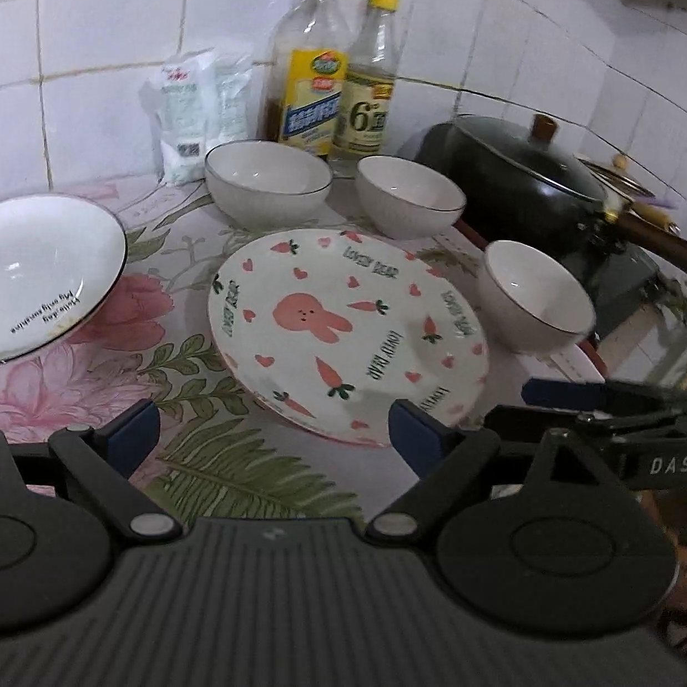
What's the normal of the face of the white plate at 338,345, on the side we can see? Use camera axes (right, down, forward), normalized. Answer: x=0.26, y=-0.63, z=-0.73
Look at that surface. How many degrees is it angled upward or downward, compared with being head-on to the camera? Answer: 41° up
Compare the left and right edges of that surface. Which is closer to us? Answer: left
